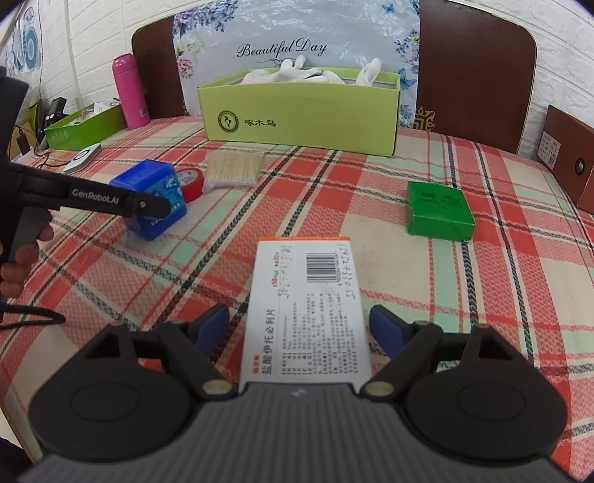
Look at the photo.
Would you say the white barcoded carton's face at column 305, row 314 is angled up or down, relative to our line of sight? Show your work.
Normal (right, down, forward): x=-0.03, y=-0.74, z=-0.67
Result: Up
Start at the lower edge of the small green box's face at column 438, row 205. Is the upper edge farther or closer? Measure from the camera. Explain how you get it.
Normal (right, down, forward): x=-0.05, y=-0.72, z=-0.69
Result: Farther
